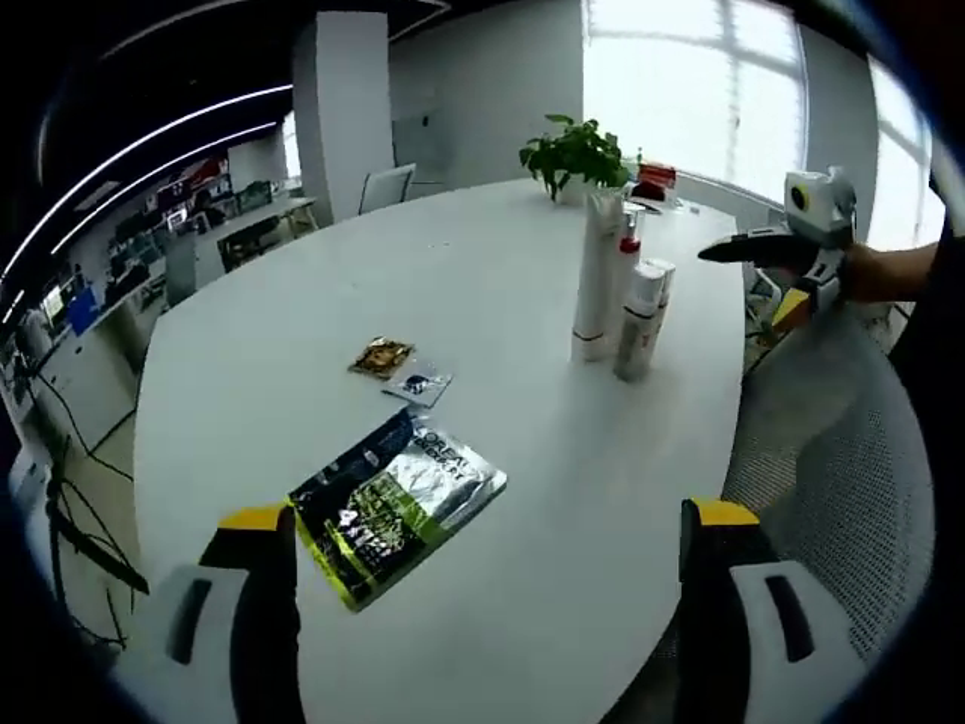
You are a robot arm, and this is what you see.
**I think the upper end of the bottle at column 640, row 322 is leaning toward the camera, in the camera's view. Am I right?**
Yes

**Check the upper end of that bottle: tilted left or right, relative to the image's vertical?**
Right

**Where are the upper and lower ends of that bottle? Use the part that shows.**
column 650, row 264 and column 626, row 381

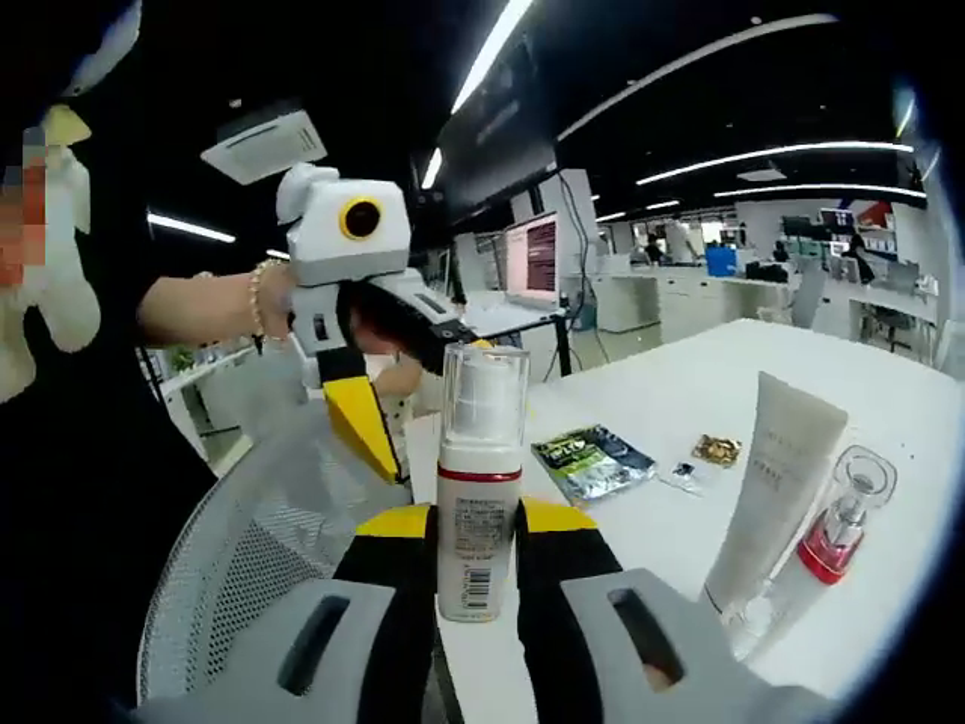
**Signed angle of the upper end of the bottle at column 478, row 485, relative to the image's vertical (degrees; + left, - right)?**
-4

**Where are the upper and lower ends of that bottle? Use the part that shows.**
column 488, row 346 and column 467, row 621

